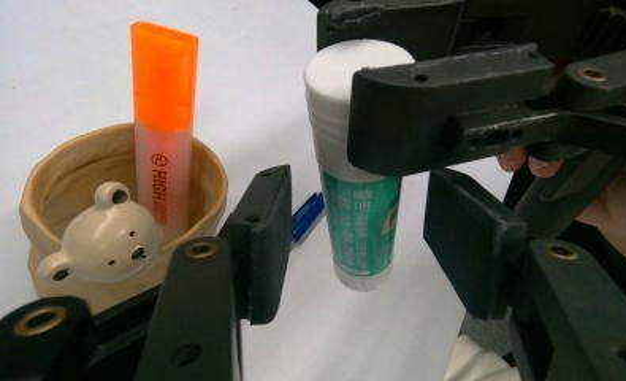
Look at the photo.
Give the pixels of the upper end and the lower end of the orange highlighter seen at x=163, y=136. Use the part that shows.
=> x=162, y=25 and x=164, y=240
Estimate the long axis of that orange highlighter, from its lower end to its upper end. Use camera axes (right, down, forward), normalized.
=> (0.24, -0.76, -0.60)
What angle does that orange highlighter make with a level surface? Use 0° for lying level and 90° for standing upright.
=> 73 deg
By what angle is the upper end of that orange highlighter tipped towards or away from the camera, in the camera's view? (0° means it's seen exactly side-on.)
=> towards by 35 deg
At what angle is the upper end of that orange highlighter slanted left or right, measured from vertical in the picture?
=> 0 deg
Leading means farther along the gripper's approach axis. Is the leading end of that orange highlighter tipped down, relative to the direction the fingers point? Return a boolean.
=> true
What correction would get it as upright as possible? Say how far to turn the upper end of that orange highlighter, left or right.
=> turn it right by 5 deg
